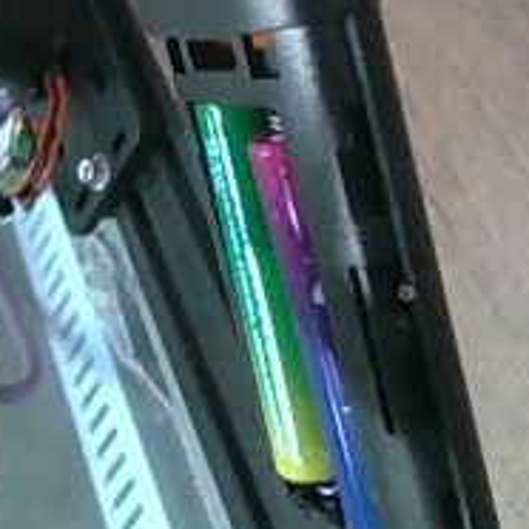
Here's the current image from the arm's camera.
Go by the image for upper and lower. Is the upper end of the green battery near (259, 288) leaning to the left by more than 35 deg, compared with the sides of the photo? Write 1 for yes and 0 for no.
0
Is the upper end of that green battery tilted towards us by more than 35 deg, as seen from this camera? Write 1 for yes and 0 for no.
0
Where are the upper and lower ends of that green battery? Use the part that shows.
(212, 102) and (310, 486)
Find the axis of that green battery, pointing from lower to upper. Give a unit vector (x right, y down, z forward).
[-0.26, -0.94, -0.23]
